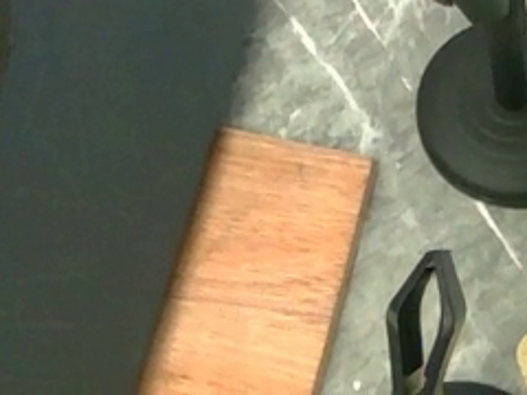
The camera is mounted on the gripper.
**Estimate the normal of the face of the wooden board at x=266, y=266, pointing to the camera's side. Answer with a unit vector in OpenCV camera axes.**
(-0.21, -0.36, -0.91)

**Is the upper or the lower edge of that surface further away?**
The upper edge

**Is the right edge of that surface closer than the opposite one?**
Yes

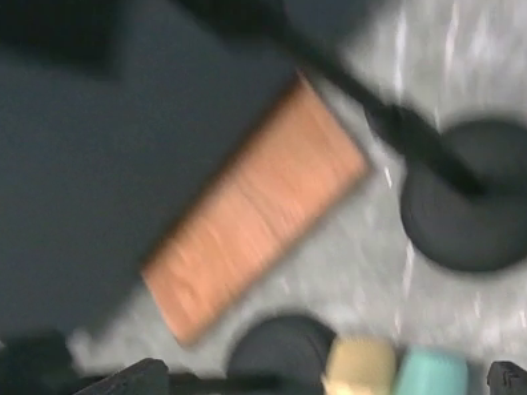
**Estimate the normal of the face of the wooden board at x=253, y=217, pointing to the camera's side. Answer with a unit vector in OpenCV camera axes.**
(-0.59, -0.22, -0.77)

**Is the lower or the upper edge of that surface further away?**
The upper edge

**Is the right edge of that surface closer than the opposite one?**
Yes

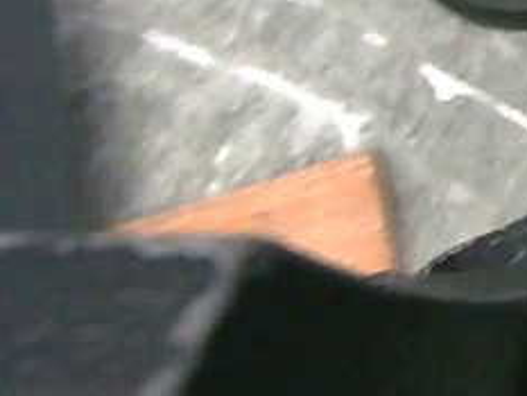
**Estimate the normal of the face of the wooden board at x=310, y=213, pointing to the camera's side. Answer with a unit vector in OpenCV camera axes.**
(-0.40, -0.29, -0.87)

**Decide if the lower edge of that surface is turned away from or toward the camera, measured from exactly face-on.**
Toward the camera

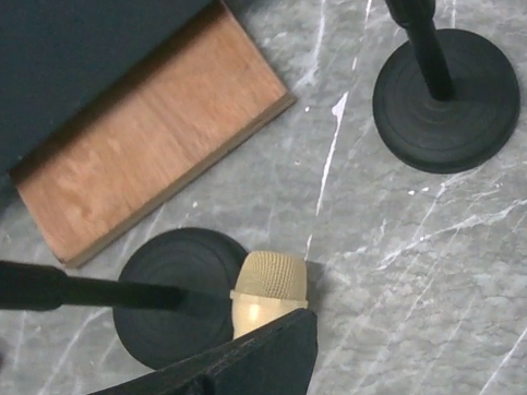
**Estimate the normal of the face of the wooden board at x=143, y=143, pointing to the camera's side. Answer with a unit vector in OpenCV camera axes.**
(-0.48, -0.25, -0.84)

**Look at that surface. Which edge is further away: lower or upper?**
The upper edge

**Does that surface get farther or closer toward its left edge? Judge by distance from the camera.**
Farther

